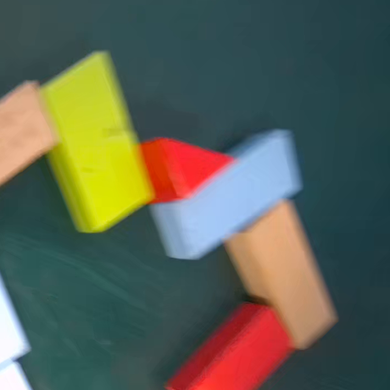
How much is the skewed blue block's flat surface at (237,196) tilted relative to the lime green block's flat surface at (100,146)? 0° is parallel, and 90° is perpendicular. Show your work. Normal (right, down, forward): [0.69, 0.04, -0.73]
Other normal: [0.67, 0.02, -0.74]
Result: 2°
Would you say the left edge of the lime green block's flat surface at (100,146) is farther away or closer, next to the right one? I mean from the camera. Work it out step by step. Normal (right, down, forward): [0.67, 0.02, -0.74]
Result: closer
